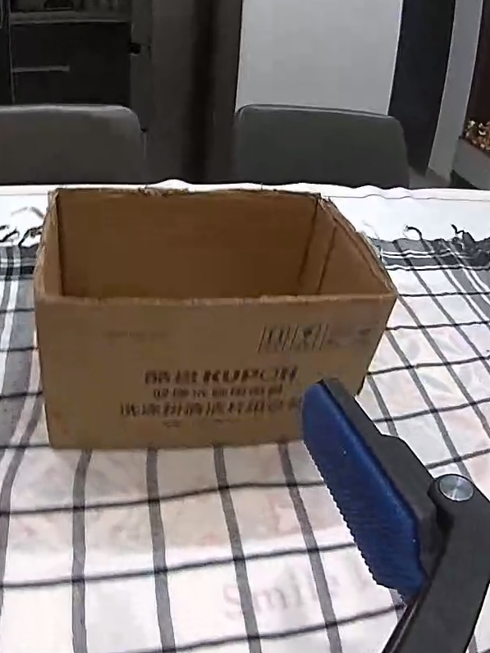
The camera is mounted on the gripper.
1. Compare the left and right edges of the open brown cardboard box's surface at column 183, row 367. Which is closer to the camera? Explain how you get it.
Normal (right, down, forward): [0.20, 0.66, -0.72]
Result: Left.
